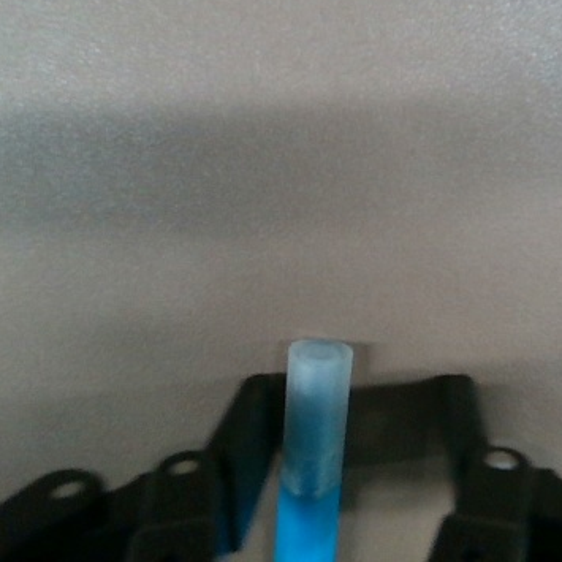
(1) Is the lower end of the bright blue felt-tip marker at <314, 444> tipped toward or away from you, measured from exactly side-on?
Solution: away from me
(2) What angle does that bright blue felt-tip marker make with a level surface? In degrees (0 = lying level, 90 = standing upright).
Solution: 1 degree
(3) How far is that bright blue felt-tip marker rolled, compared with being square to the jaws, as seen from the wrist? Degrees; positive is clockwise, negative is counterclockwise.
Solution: 6
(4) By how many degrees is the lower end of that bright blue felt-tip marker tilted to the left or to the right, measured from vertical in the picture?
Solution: 4 degrees to the left
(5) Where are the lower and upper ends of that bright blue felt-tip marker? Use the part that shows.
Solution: <305, 561> and <322, 340>
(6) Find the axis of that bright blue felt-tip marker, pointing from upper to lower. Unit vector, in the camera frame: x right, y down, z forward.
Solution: x=-0.05, y=0.96, z=0.29
